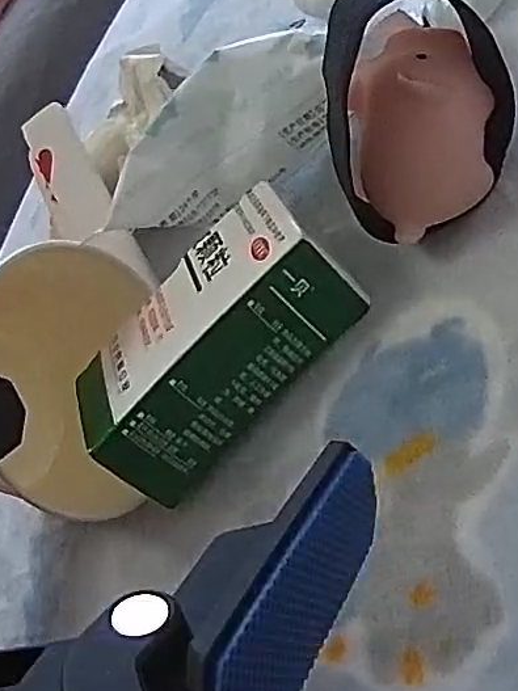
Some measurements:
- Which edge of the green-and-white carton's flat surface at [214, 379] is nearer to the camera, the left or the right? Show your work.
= Normal (right, down, forward): [0.28, 0.53, -0.80]
Result: the left edge
